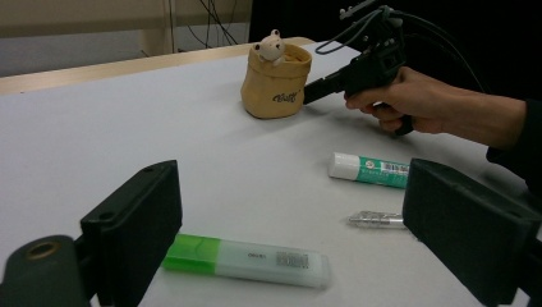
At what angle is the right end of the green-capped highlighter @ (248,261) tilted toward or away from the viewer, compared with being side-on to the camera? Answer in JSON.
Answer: {"direction": "away", "degrees": 2}
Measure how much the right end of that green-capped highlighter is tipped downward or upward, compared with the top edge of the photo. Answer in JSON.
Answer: {"direction": "down", "degrees": 8}
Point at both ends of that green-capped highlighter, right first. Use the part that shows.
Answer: (330,272) and (165,250)
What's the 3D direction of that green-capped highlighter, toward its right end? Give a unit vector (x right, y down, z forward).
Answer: (0.99, 0.15, 0.05)
